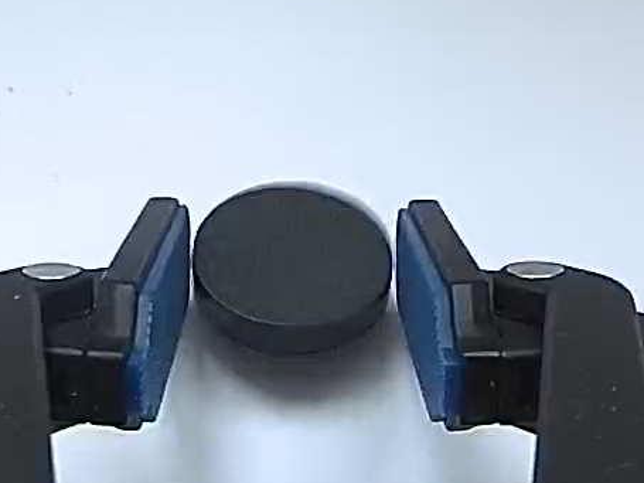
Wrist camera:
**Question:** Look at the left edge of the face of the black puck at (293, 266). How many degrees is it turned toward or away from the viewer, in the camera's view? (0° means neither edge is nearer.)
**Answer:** 2 degrees away

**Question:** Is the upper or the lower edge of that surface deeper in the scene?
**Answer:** upper

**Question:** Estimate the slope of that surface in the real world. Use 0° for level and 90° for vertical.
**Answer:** 4 degrees

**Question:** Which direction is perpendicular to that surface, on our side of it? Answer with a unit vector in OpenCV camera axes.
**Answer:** [-0.01, -0.61, -0.80]

